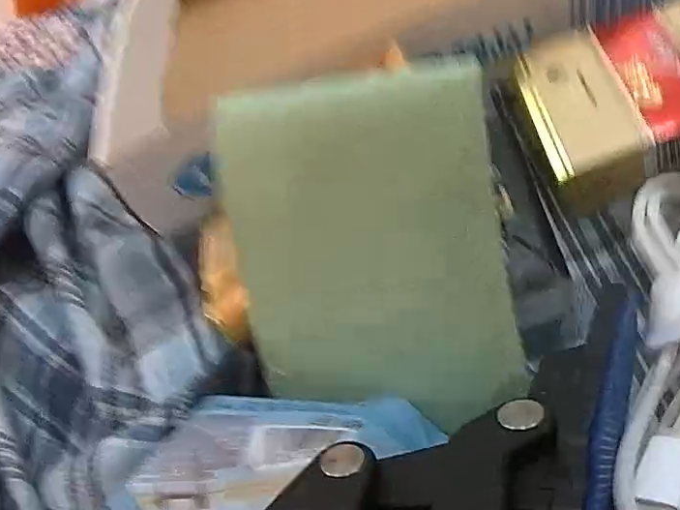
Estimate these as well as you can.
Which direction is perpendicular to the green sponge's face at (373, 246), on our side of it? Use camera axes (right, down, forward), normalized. (-0.34, 0.26, -0.90)
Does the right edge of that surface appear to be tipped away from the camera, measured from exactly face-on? no
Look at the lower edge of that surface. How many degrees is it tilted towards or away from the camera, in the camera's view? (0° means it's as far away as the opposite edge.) away from the camera by 15°
